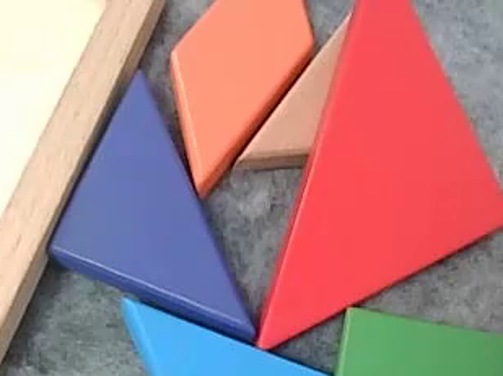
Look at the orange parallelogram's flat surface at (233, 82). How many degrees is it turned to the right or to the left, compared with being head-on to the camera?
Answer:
to the right by 5 degrees
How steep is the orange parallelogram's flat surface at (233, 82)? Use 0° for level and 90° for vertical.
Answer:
1 degree
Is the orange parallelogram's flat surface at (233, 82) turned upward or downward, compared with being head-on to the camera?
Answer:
upward
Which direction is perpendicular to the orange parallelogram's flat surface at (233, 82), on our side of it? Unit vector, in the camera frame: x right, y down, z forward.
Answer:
(0.08, -0.49, -0.87)
